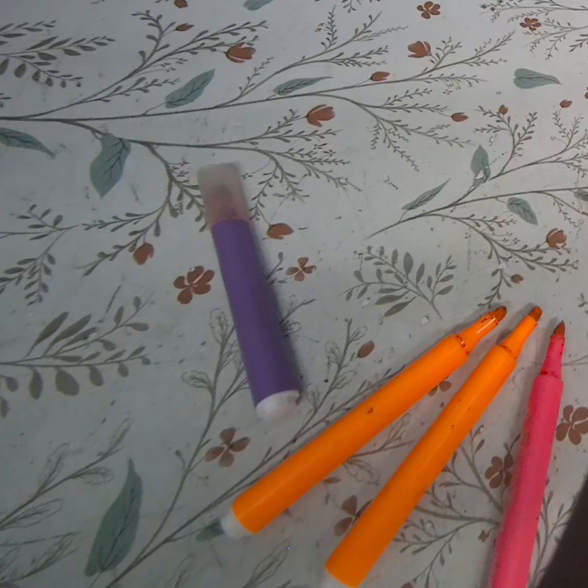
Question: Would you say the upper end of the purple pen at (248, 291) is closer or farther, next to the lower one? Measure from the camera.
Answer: Farther.

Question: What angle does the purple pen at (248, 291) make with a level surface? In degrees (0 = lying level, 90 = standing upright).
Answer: 2°.

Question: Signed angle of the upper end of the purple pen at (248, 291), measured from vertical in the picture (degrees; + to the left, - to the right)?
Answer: 15

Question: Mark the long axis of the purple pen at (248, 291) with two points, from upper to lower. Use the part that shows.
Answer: (213, 165) and (282, 417)

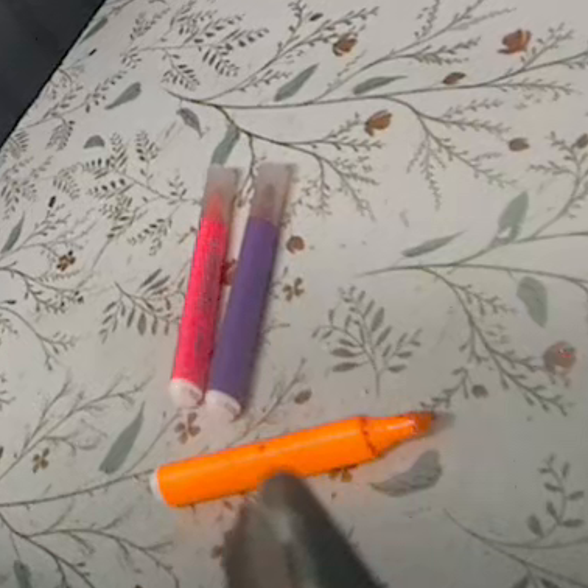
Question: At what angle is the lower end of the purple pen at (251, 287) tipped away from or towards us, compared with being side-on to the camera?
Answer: 38° towards.

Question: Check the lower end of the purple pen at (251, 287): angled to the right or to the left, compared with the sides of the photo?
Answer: Left.

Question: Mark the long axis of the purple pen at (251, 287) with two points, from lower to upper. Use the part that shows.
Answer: (222, 418) and (278, 162)

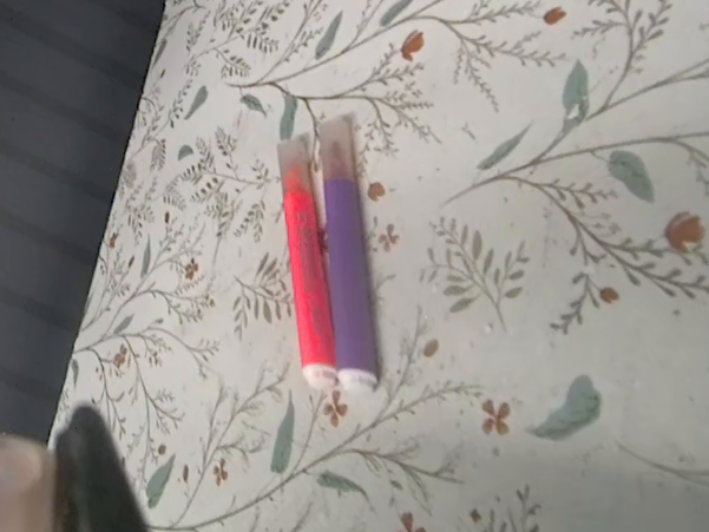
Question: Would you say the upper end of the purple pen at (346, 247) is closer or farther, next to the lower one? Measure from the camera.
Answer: Farther.

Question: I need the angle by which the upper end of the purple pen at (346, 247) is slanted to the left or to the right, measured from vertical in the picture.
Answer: 5° left.

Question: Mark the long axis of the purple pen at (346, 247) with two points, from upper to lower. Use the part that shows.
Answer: (334, 116) and (359, 389)

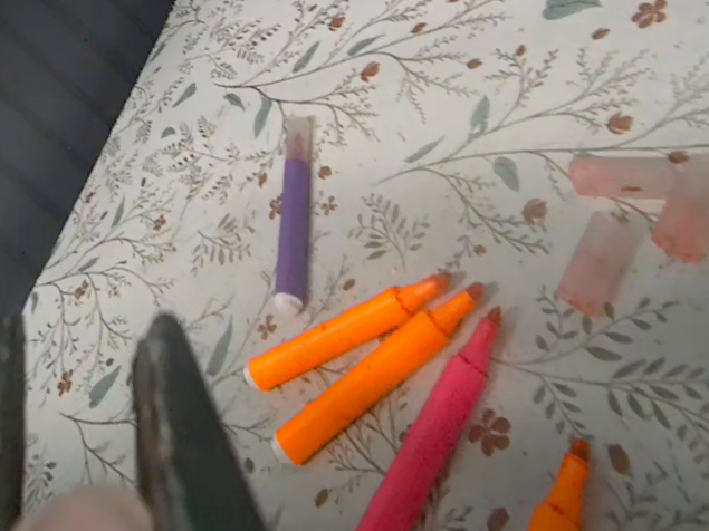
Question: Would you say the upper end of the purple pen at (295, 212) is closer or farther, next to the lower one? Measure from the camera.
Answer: Farther.

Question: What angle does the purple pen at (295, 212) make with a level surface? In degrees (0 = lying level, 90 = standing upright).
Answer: 2°.

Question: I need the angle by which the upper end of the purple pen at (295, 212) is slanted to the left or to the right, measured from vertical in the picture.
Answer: 3° right.

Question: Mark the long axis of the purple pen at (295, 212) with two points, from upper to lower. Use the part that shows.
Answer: (299, 115) and (290, 315)

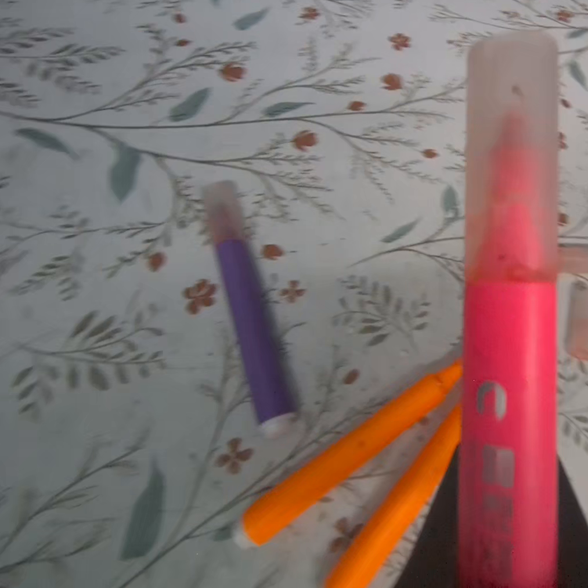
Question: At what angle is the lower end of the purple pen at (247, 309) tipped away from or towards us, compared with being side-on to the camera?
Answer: 28° towards.

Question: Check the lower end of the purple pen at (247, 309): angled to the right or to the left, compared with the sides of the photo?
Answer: Right.

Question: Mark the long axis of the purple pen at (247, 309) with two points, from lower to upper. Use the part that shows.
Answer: (280, 434) and (214, 182)

